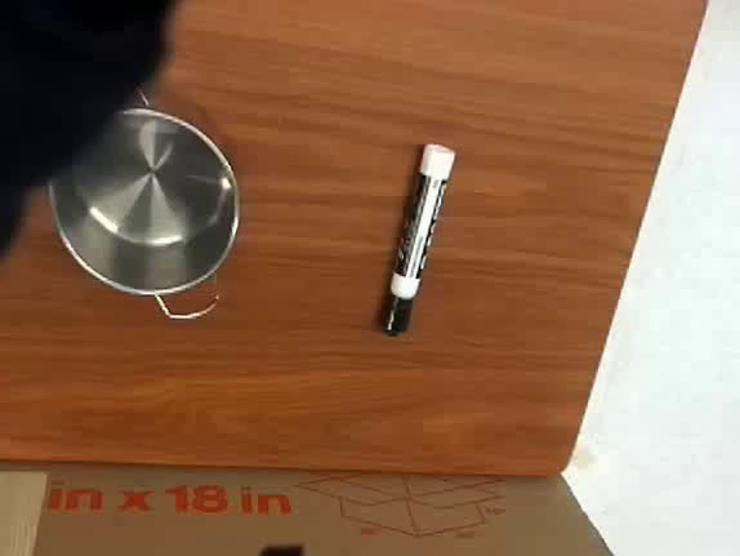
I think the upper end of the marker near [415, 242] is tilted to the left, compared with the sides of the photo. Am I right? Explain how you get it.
Ends: upper [441, 145]; lower [391, 335]
Result: no
